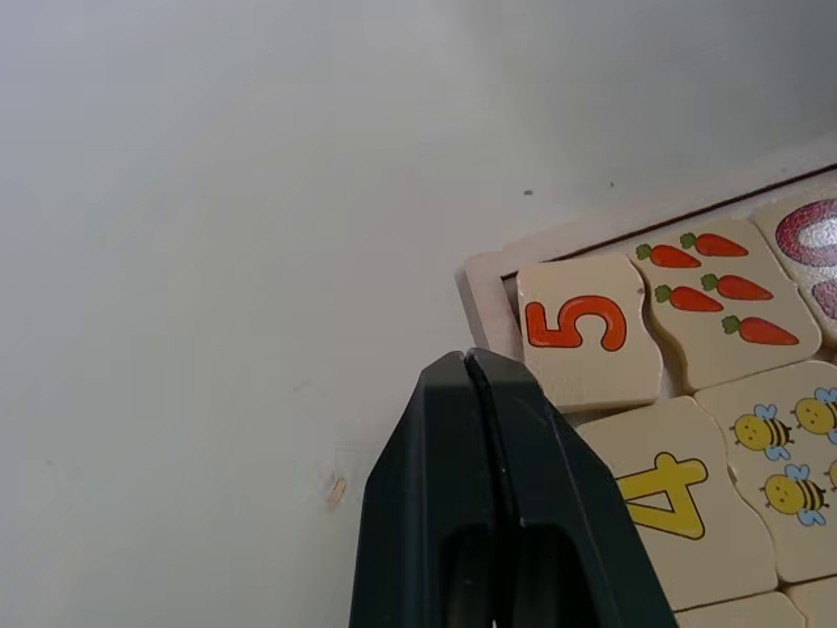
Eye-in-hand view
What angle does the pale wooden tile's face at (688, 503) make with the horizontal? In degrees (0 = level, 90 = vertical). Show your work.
Normal (right, down, forward): (-0.27, -0.39, -0.88)
Up: (-0.27, -0.40, -0.87)
Result: 1°
